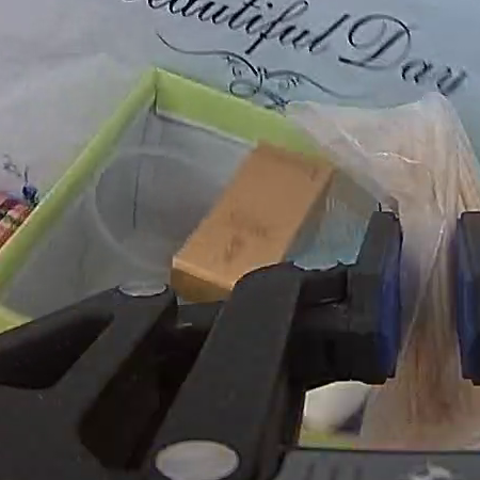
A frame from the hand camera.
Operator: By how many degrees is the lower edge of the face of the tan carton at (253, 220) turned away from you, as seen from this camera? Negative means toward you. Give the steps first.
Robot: Normal (right, down, forward): [0.14, -0.75, -0.65]
Result: -51
